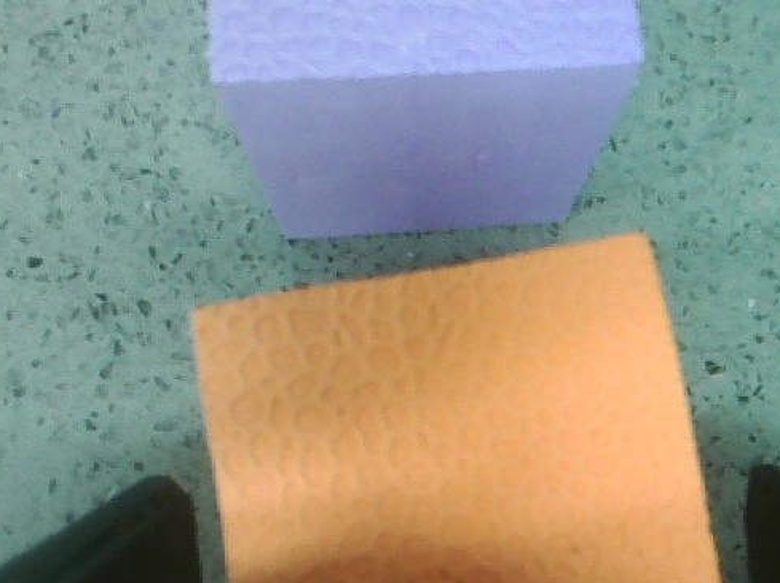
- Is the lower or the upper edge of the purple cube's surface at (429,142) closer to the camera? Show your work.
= Normal (right, down, forward): x=0.07, y=0.95, z=-0.29
Result: Upper
